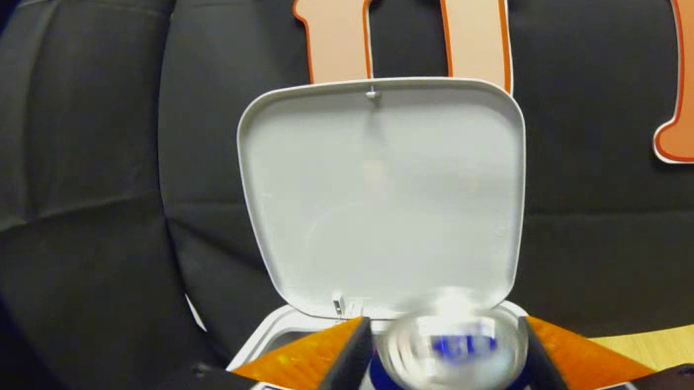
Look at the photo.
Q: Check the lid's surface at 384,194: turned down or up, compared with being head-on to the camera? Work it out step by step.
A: Normal (right, down, forward): x=-0.18, y=0.34, z=-0.92
Result: Down
